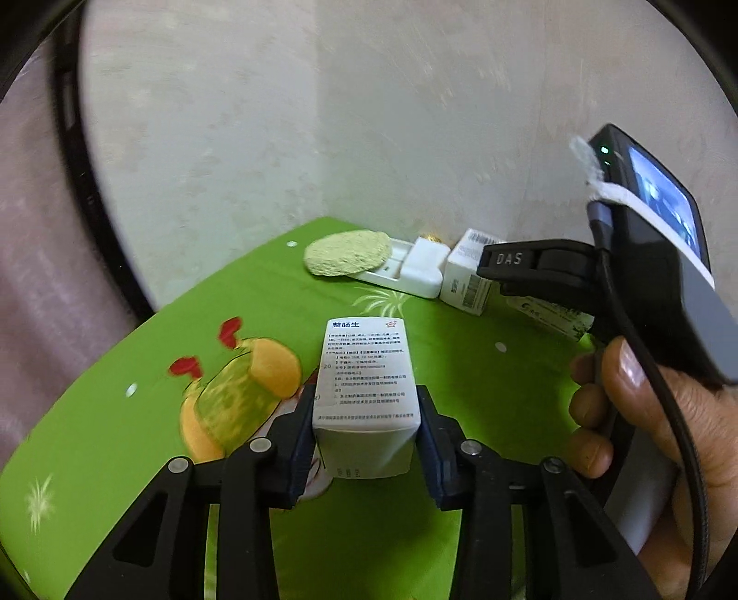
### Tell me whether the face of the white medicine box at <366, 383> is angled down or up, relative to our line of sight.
up

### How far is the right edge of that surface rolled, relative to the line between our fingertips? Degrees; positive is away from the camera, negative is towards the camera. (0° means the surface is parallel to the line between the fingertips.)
-2

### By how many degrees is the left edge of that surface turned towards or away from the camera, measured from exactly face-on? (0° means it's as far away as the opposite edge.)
1 degree away from the camera

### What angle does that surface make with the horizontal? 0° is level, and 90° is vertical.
2 degrees

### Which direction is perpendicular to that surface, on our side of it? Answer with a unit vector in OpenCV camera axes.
(-0.01, -0.73, -0.68)

